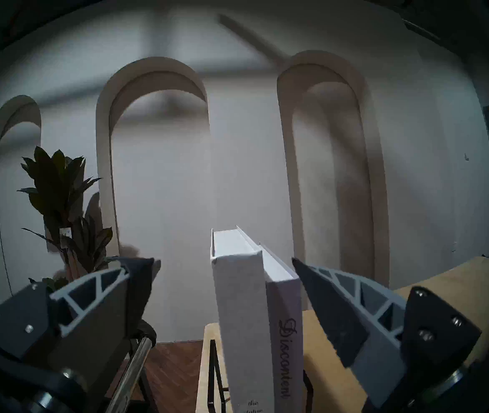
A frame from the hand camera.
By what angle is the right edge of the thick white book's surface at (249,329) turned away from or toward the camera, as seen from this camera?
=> 14° away from the camera
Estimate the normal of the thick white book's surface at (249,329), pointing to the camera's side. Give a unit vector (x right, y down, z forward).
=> [0.19, 0.03, -0.98]
